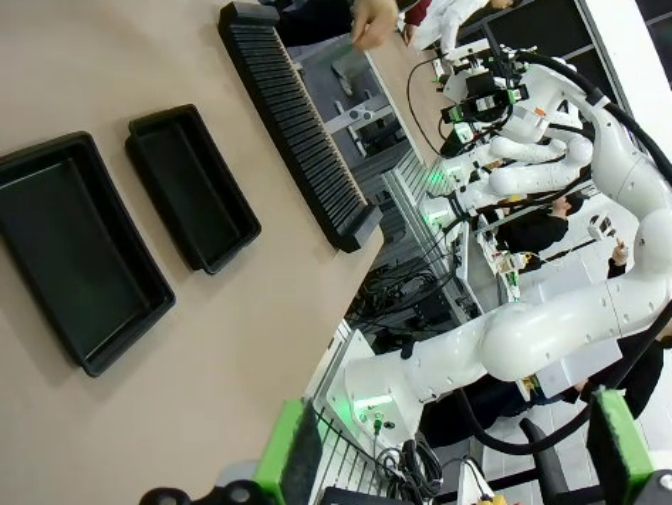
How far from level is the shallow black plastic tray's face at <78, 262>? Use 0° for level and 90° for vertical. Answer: 1°
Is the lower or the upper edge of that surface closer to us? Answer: lower
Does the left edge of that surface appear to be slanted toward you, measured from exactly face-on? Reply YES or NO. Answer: YES
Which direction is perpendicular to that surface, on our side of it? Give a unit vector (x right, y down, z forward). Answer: x=0.82, y=-0.36, z=-0.44
